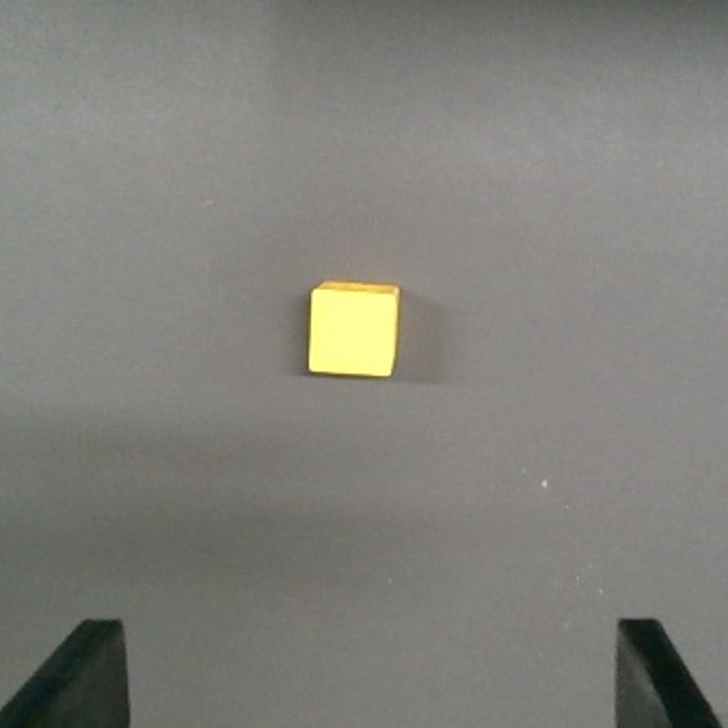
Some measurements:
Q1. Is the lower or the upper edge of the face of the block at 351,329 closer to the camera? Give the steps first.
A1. Normal (right, down, forward): [-0.01, 0.19, -0.98]
Result: upper

